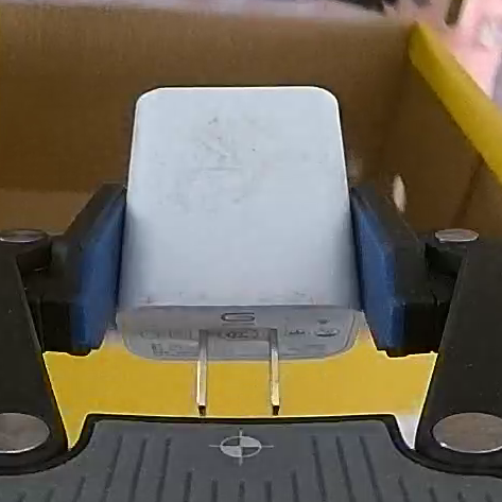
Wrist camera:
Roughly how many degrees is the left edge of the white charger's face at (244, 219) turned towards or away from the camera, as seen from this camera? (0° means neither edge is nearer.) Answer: 1 degree away from the camera
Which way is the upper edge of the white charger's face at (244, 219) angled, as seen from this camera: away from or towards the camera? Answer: away from the camera
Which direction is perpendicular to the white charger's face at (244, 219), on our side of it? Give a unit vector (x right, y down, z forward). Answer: x=-0.01, y=-0.51, z=-0.86
